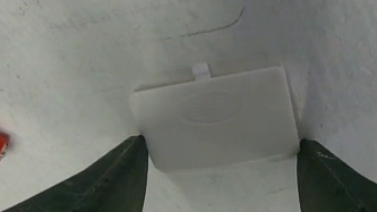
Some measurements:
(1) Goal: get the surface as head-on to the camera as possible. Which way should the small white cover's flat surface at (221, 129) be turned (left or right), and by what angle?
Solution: turn it 6 degrees right
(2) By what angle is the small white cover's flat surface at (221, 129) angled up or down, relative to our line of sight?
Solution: 36 degrees down
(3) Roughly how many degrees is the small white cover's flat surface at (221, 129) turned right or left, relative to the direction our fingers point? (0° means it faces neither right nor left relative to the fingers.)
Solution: 4 degrees left
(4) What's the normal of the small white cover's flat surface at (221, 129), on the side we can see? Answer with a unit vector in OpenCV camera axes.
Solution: (-0.14, 0.54, -0.83)
